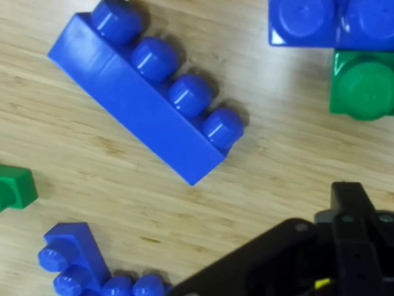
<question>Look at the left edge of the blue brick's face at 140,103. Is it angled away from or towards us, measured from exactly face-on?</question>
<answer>away</answer>
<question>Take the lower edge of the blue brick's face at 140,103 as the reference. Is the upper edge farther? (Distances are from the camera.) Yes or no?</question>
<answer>no</answer>
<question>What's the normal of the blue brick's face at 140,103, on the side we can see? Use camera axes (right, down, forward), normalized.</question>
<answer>[-0.32, 0.37, -0.87]</answer>
